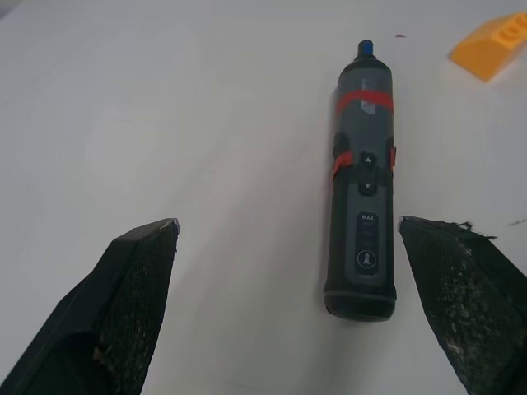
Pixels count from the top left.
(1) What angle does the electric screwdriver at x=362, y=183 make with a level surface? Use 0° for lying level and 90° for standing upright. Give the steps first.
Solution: Ends: lower x=361, y=320; upper x=362, y=40
Axis, upper to lower (right, down, forward): (-0.14, 0.88, -0.45)
Up: (-0.12, -0.45, -0.89)
Result: 1°.
